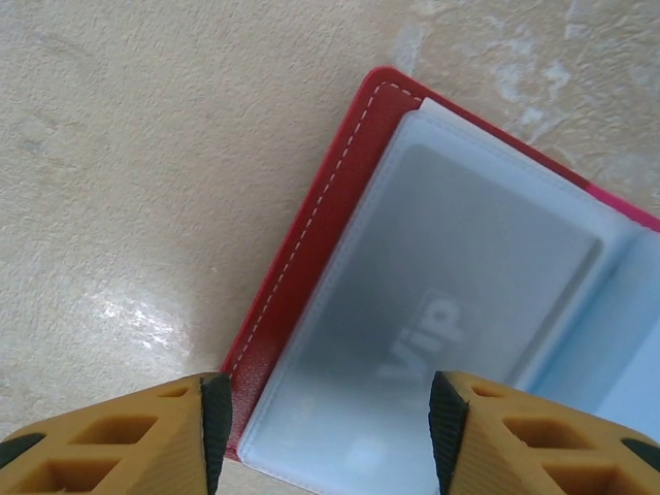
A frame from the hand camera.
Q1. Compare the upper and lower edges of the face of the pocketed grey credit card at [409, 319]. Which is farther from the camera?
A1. The lower edge

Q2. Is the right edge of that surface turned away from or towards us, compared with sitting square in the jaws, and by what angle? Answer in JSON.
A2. {"direction": "away", "degrees": 2}

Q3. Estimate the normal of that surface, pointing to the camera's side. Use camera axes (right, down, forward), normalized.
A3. (0.03, 0.22, -0.97)

